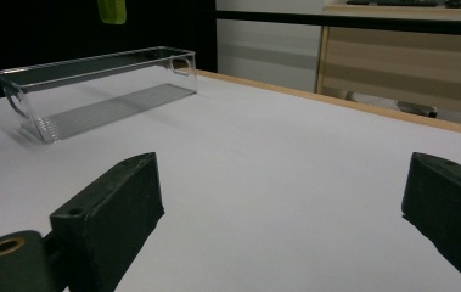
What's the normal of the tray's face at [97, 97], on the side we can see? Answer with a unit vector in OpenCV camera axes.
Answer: [0.76, 0.37, -0.53]
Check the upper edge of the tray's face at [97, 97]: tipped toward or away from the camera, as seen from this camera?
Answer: Toward the camera
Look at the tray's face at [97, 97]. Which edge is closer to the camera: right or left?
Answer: The left edge
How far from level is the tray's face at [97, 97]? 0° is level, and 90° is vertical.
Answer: 85°
